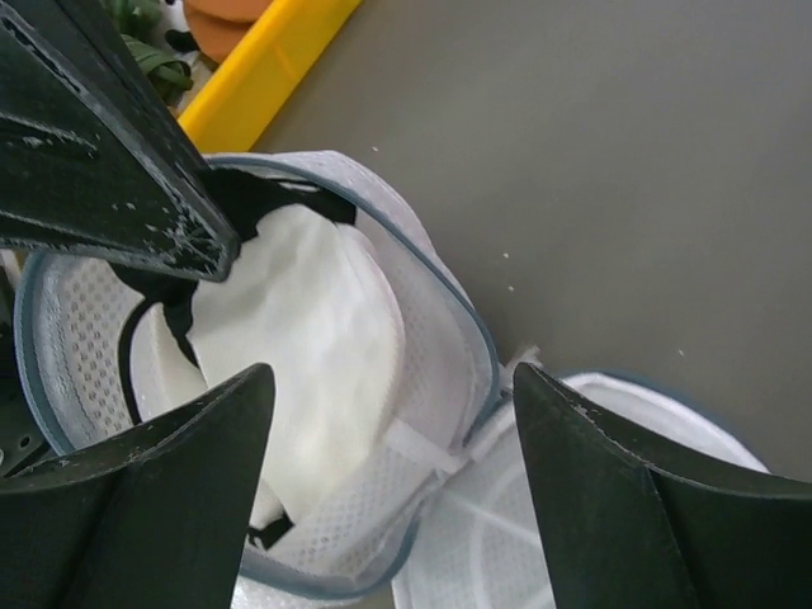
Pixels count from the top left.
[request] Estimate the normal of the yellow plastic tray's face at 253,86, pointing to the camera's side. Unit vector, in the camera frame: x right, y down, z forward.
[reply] x=0.87, y=0.42, z=-0.26
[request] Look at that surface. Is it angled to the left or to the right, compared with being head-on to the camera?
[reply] Right
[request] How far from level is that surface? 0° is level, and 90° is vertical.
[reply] 78°
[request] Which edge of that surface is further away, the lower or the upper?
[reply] Lower
